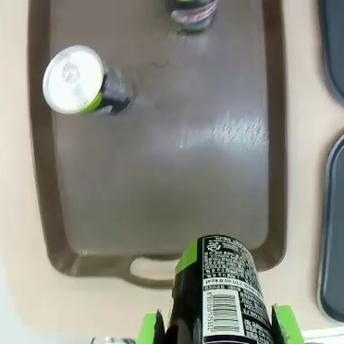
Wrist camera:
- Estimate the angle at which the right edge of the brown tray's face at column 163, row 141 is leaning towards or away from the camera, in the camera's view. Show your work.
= Normal (right, down, forward): x=-0.10, y=0.15, z=-0.98
Result: towards by 7 degrees
